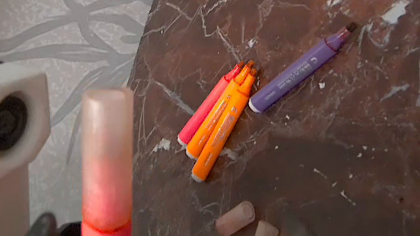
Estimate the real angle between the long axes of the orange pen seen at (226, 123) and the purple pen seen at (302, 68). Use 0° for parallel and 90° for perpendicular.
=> 31°
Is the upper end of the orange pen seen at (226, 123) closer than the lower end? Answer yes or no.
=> yes
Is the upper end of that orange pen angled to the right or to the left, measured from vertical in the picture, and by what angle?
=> 28° to the right
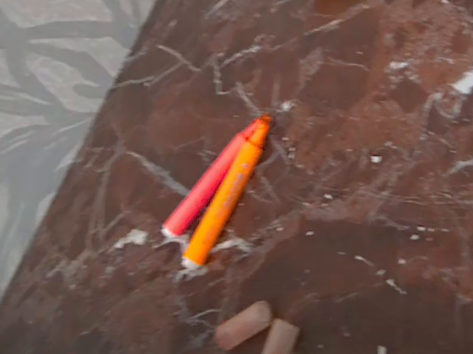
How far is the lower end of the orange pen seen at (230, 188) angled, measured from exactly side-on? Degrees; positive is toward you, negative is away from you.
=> 5
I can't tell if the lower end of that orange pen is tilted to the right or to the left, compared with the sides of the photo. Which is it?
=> to the left
